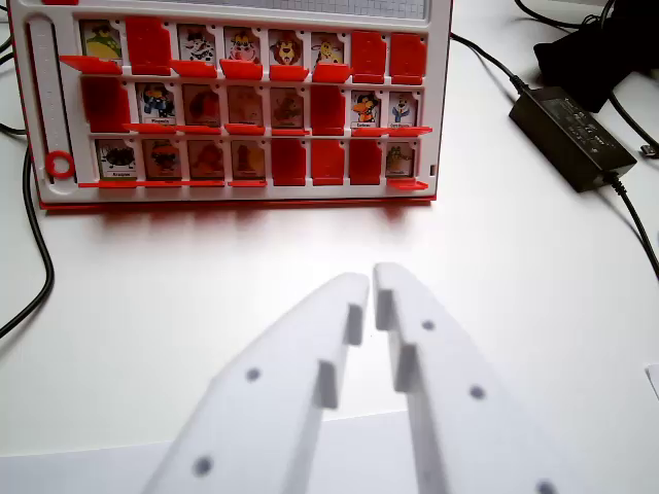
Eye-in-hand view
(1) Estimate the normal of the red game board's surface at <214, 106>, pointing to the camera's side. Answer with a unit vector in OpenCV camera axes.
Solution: (0.17, 0.32, -0.93)
